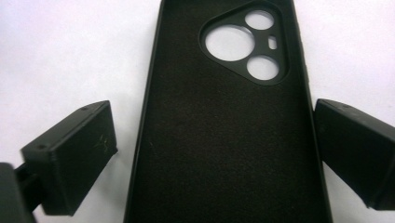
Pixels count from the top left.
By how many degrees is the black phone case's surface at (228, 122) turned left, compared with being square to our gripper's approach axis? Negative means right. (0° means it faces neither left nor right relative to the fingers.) 3
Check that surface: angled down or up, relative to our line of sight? Up
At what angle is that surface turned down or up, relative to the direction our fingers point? 42 deg up
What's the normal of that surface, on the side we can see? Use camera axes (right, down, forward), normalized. [-0.03, -0.40, -0.92]
